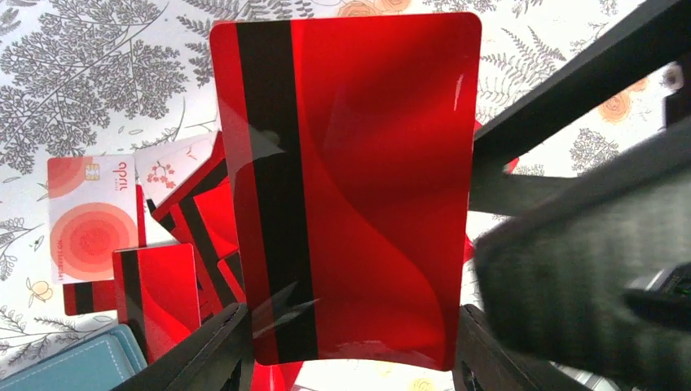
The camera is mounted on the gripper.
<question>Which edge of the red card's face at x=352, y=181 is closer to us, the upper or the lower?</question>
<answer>upper</answer>
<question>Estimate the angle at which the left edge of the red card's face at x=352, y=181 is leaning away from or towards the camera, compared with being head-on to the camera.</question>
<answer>away by 1 deg</answer>
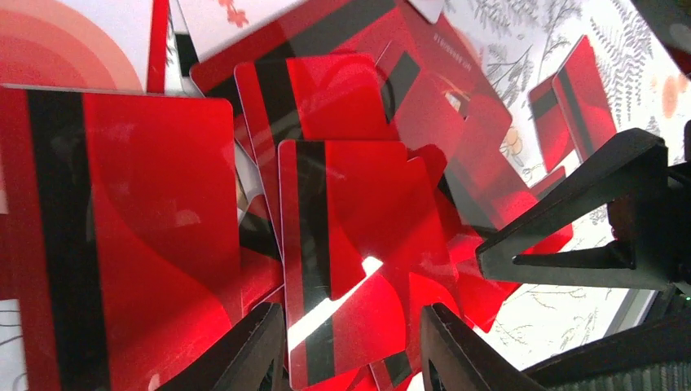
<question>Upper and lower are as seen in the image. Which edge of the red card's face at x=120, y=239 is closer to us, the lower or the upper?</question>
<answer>upper</answer>
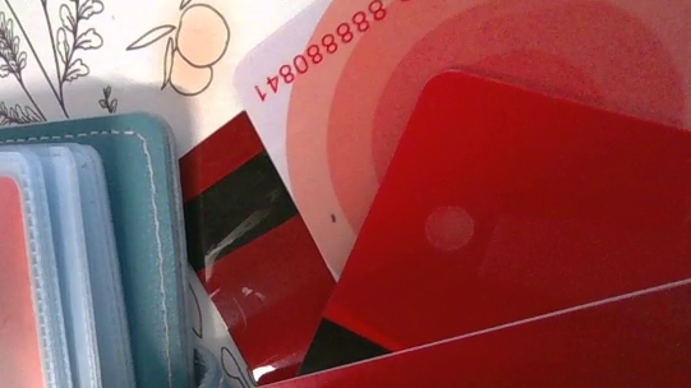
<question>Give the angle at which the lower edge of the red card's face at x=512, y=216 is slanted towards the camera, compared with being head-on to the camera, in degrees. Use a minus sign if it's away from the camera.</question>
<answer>-9</answer>
